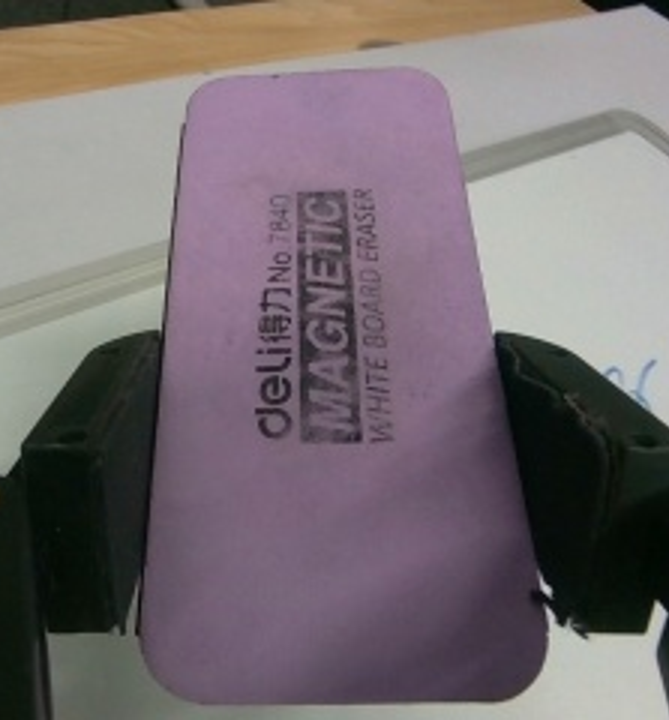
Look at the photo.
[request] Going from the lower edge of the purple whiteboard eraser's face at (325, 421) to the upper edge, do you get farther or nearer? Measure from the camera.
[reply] Farther
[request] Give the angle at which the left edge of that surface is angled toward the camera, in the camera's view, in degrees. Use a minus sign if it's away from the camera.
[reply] 3
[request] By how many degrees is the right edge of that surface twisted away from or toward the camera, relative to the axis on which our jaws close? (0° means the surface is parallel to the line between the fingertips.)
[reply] 2 degrees toward the camera
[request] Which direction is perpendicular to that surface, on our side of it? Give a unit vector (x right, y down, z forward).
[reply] [0.06, -0.40, -0.91]
